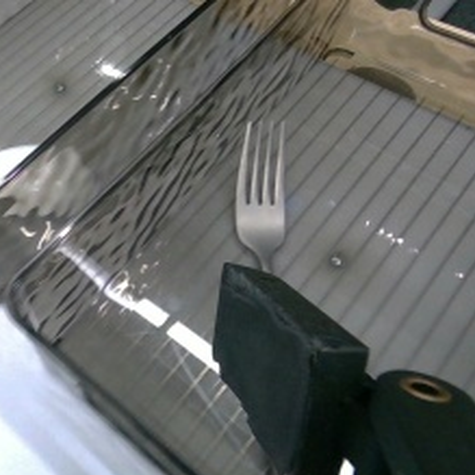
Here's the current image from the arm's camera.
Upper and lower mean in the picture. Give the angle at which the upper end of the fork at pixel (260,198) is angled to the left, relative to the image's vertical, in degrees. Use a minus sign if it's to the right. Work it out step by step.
Ends: upper (259,121); lower (260,272)
Result: 0

